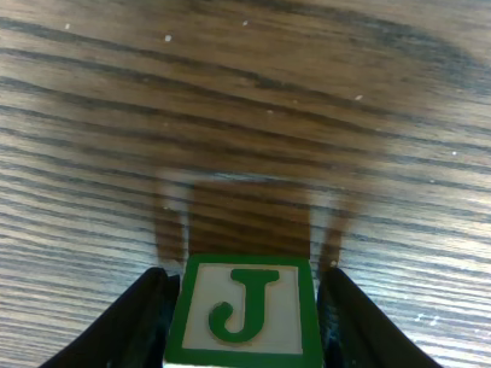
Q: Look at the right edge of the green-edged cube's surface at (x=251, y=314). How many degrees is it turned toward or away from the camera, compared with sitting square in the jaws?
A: 1° toward the camera
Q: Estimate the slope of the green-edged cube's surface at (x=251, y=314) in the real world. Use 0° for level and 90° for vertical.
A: 85°
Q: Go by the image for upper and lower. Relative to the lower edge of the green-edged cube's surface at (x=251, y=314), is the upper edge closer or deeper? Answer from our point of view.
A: deeper
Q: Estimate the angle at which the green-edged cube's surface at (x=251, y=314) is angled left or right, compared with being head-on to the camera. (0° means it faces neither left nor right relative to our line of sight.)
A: 2° right
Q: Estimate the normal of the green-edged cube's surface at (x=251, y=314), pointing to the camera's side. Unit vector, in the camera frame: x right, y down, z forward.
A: x=0.01, y=-0.79, z=-0.61
